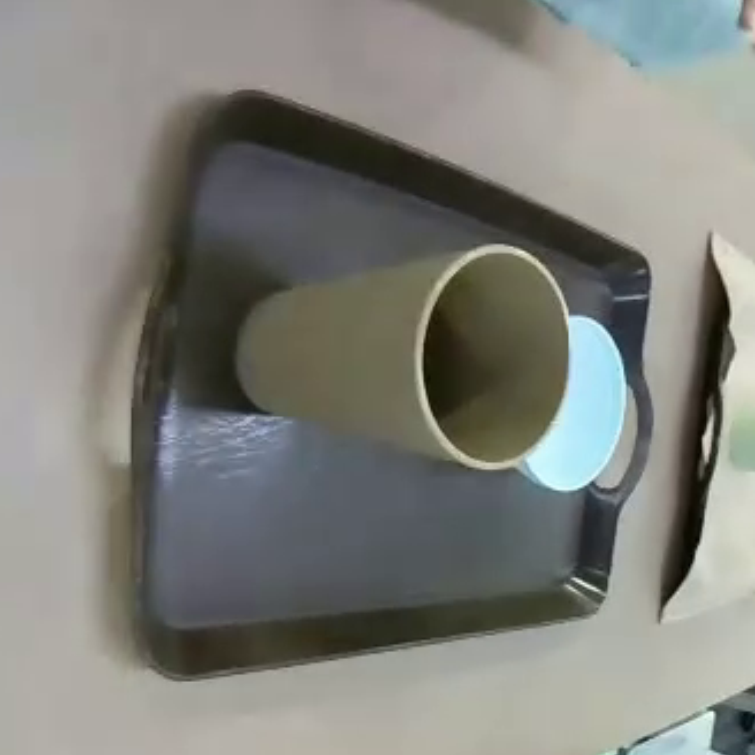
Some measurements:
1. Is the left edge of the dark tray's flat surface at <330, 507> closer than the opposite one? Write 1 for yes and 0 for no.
1
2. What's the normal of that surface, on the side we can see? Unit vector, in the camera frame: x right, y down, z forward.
[0.63, 0.05, -0.78]
